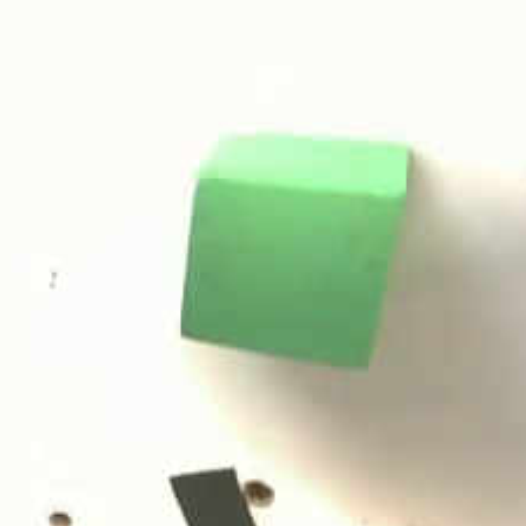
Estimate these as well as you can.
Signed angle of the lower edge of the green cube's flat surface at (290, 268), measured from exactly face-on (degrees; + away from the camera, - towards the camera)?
19

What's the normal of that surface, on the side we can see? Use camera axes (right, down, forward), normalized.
(-0.14, 0.32, -0.94)

